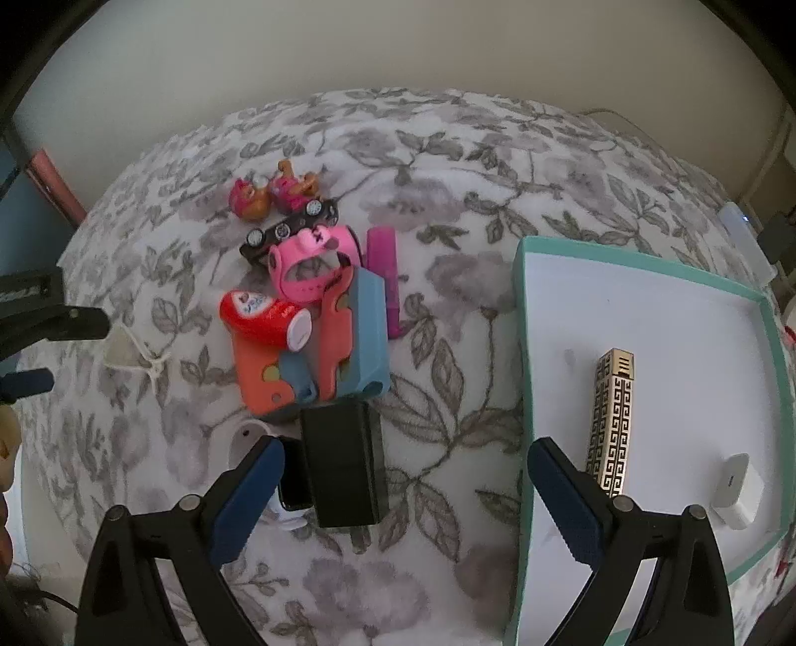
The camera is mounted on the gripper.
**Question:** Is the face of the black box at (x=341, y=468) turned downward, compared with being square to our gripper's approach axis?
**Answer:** Nope.

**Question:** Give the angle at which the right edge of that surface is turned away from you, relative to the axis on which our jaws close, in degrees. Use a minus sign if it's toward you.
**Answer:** -1

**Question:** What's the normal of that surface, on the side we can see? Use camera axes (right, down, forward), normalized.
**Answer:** (-0.03, -0.38, -0.92)

